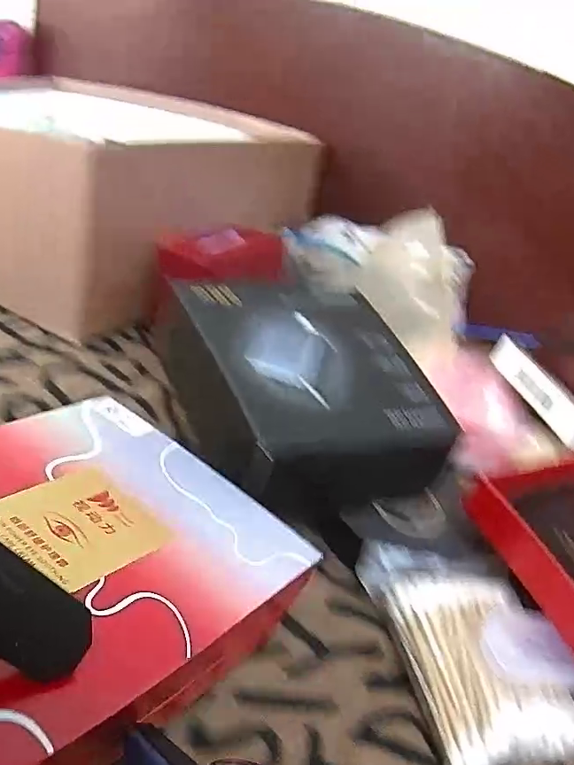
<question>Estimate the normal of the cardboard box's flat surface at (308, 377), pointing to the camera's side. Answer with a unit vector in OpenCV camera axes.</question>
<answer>x=0.29, y=-0.74, z=-0.61</answer>
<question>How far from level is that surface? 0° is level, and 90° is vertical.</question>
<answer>12 degrees</answer>
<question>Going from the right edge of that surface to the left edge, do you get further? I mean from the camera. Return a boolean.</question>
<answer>False</answer>
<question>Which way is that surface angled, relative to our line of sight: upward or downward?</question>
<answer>Up</answer>
